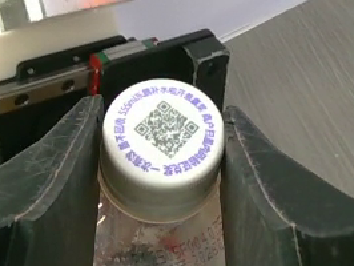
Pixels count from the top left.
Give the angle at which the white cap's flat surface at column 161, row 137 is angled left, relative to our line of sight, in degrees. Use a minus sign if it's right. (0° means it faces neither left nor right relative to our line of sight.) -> -3
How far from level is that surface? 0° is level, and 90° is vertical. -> 30 deg
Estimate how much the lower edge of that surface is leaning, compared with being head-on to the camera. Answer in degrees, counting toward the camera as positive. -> 30
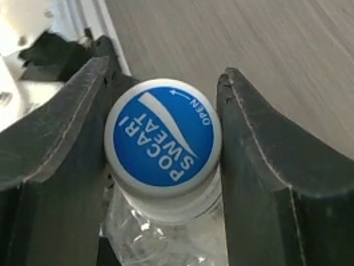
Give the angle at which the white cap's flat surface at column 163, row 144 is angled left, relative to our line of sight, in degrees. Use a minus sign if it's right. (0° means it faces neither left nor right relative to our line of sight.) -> 5
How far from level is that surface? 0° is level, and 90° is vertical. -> 35 deg
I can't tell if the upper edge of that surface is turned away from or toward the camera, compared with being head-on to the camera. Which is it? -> away from the camera
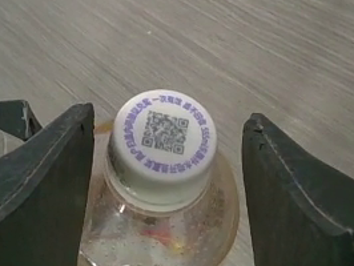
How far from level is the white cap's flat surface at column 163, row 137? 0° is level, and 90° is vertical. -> 46 deg
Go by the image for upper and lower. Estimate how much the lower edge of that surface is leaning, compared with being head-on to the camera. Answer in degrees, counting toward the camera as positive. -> 24
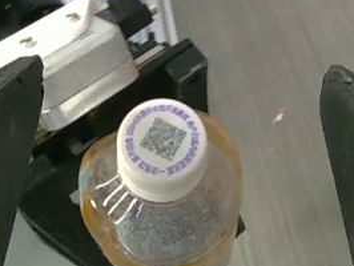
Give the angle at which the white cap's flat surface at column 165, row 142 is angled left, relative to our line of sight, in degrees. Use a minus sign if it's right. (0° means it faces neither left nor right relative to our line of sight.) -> 3
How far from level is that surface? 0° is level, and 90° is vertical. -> 36 deg
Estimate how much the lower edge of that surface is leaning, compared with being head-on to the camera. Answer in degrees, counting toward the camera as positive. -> 17
